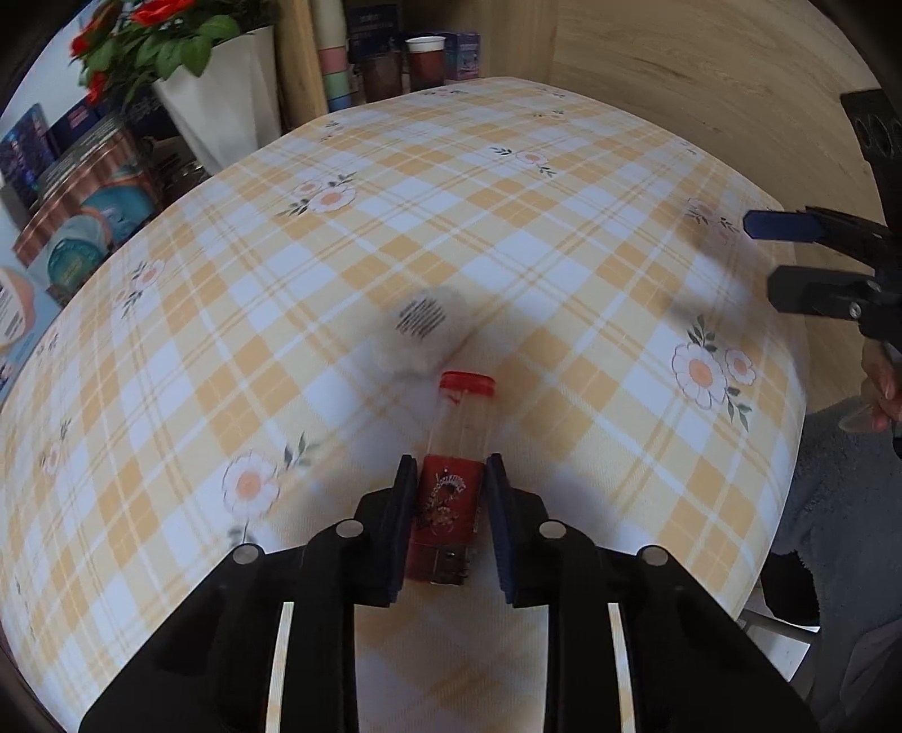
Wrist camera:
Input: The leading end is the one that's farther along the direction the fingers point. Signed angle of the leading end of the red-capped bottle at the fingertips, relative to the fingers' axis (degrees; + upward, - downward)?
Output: 43
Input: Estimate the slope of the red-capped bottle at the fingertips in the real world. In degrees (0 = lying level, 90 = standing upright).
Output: 3 degrees
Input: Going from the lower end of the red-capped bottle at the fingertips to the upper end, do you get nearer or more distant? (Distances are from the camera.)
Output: More distant
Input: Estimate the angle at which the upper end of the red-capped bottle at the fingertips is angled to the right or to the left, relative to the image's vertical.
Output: 9 degrees right
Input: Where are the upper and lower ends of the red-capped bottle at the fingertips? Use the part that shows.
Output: 468,372 and 434,583
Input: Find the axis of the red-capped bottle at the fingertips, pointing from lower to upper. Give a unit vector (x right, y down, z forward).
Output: (0.15, -0.82, 0.55)
